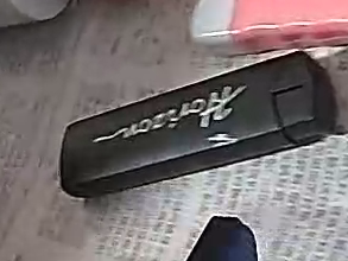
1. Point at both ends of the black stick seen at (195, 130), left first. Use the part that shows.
(57, 173) and (333, 87)
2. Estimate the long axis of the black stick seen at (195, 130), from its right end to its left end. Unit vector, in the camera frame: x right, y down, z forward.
(-0.81, 0.26, 0.52)
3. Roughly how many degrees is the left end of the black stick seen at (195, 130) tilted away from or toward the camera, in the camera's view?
31 degrees away
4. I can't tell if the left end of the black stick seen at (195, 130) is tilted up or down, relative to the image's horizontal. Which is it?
down
